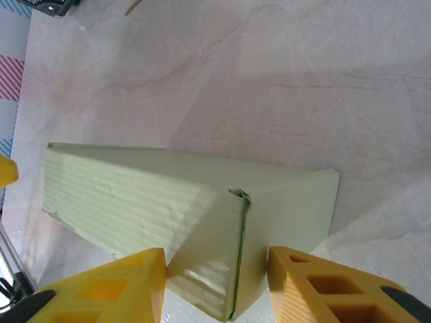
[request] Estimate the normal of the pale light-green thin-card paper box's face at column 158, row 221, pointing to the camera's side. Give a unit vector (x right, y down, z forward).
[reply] [-0.60, 0.03, -0.80]
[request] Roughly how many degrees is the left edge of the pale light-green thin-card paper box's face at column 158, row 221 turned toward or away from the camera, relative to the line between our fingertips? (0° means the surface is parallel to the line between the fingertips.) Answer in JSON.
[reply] {"direction": "away", "degrees": 37}
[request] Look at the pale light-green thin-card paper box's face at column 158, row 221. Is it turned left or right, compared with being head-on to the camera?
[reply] Left.
